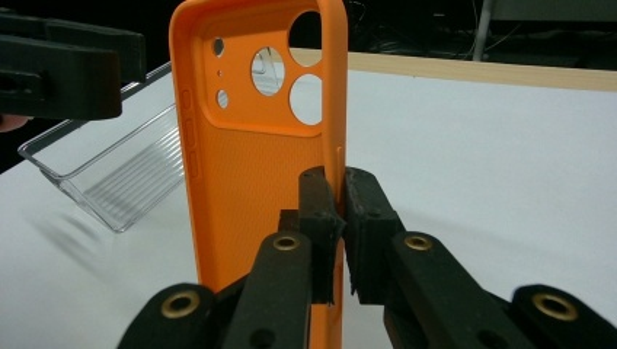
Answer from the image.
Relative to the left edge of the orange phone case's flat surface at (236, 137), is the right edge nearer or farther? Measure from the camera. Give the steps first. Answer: Normal (right, down, forward): x=-0.46, y=0.25, z=-0.85
Result: nearer
